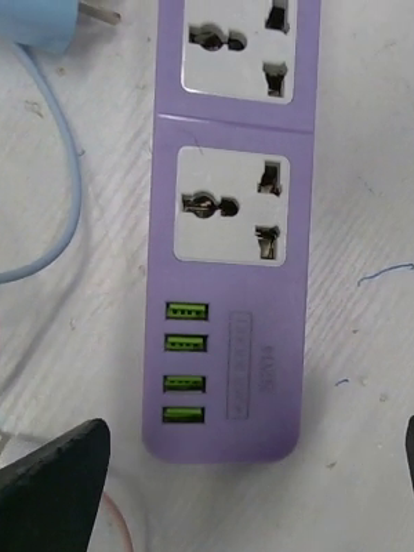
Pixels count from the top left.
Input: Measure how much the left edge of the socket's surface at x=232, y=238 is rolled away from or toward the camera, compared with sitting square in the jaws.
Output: Toward by 13°.
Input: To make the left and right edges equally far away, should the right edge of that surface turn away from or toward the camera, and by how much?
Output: Turn it toward the camera by 8°.
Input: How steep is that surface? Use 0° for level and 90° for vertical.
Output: 4°.
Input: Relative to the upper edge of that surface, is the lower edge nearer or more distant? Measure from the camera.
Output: Nearer.
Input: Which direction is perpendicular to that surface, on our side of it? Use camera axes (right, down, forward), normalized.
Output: x=0.09, y=-0.12, z=-0.99
